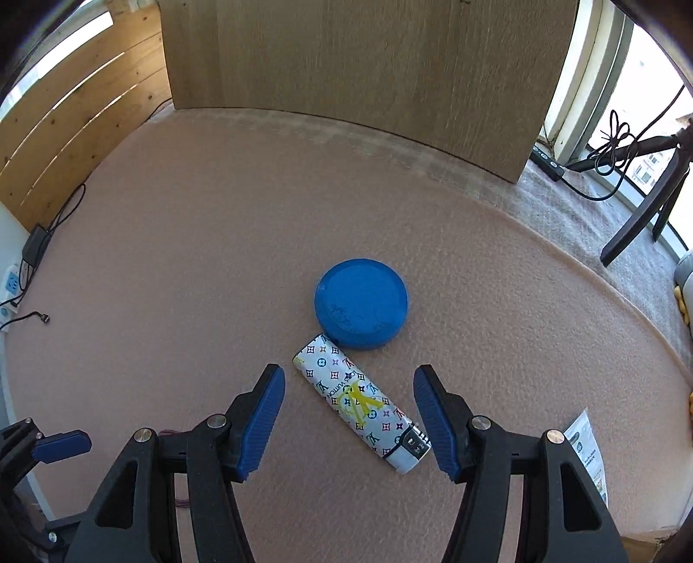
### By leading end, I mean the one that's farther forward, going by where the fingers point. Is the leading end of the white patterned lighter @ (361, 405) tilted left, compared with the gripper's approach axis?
yes

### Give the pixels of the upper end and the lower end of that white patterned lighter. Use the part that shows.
(306, 345) and (419, 461)

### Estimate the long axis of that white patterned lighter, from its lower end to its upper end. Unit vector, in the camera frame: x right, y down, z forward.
(-0.68, -0.64, 0.36)

